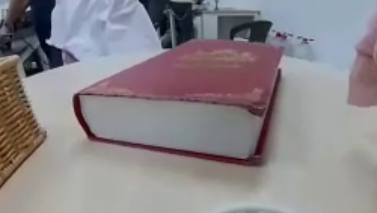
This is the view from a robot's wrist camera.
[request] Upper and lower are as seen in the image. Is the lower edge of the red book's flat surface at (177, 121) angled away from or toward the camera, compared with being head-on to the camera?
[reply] away
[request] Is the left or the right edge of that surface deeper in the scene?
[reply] the left edge
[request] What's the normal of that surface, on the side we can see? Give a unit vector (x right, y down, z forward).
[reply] (-0.39, 0.38, -0.84)
